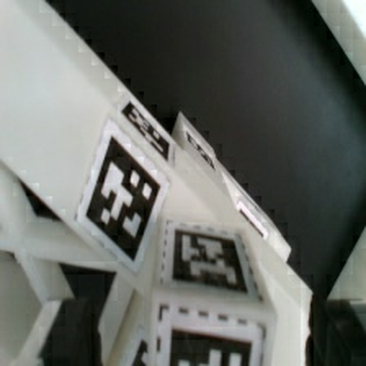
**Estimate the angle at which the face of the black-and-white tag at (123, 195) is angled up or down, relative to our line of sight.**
down by 18°

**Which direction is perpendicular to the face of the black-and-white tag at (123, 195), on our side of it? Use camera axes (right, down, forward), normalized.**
[0.04, 0.29, -0.96]

